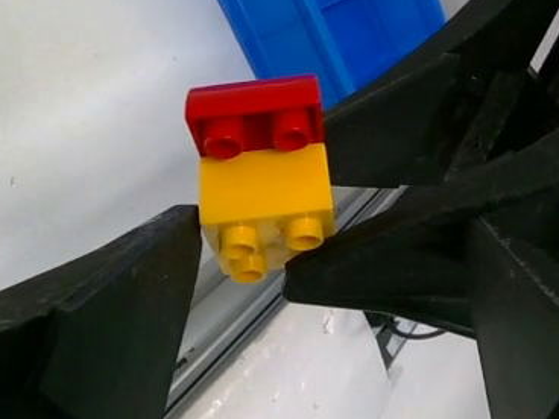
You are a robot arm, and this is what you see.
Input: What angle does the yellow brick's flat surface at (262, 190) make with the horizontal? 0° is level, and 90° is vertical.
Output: 47°
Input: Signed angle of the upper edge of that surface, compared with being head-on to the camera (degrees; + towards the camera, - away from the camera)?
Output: -20
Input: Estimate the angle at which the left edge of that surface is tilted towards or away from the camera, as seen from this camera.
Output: 5° away from the camera
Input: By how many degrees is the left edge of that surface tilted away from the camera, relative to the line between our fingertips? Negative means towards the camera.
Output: -3
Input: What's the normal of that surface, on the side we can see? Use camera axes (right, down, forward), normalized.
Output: (-0.06, -0.31, -0.95)
